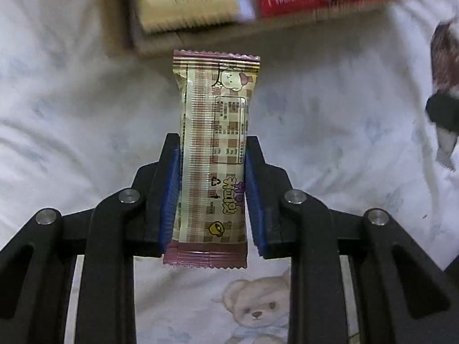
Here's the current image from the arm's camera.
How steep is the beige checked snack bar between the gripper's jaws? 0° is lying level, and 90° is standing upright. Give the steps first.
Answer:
Ends: upper (219, 52); lower (204, 268)
Axis, lower to upper (right, down, forward): [0.07, -0.98, -0.19]
Up: [0.08, 0.05, -1.00]
Result: 8 degrees
